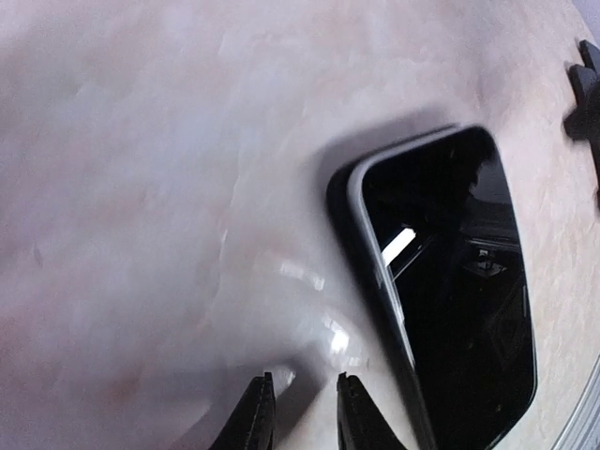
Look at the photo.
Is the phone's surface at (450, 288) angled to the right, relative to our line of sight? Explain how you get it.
Normal (right, down, forward): (0.32, -0.04, -0.95)
Result: Yes

